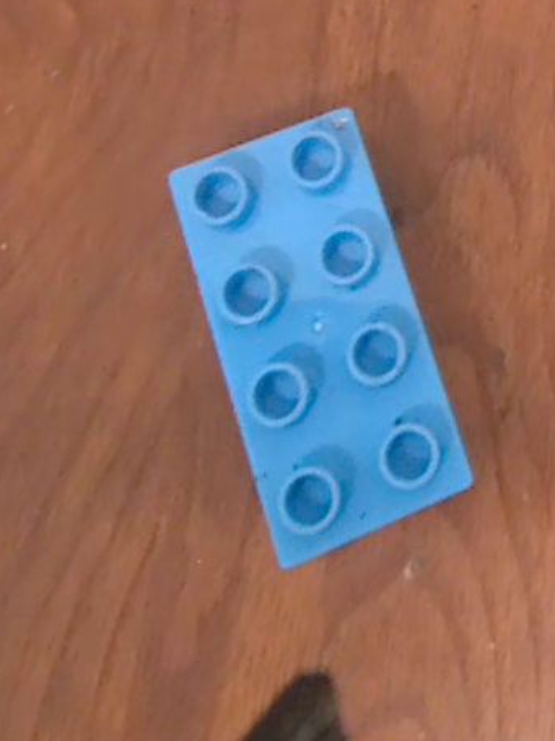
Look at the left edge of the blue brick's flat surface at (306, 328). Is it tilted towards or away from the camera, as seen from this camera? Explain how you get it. Normal (right, down, forward): [-0.20, -0.02, -0.98]
Result: Away from the camera
